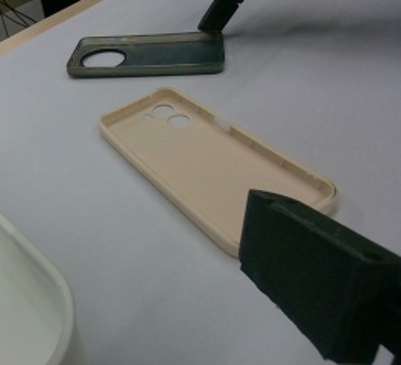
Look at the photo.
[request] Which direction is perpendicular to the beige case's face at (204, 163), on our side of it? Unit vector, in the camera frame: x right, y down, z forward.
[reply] x=0.08, y=-0.69, z=-0.72
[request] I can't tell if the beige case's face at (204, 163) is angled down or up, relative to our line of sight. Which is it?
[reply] Up
